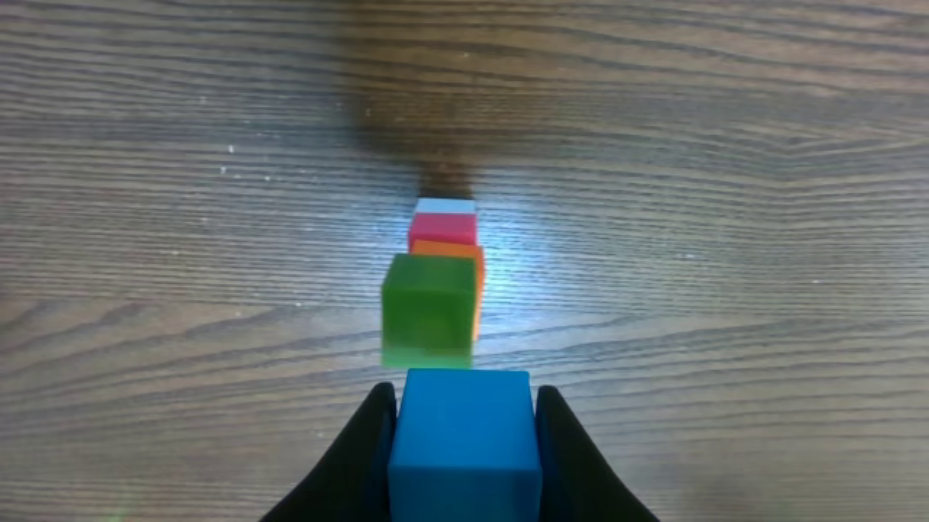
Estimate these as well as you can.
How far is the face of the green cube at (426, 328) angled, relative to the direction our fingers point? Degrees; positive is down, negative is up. -12
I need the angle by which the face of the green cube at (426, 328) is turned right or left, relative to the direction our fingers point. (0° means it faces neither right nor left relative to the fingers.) Left by 1°.
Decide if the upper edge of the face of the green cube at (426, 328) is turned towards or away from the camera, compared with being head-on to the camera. Towards.
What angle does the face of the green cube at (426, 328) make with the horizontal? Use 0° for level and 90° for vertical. 4°.
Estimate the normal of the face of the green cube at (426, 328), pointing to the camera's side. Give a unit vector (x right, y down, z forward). x=-0.03, y=0.28, z=-0.96
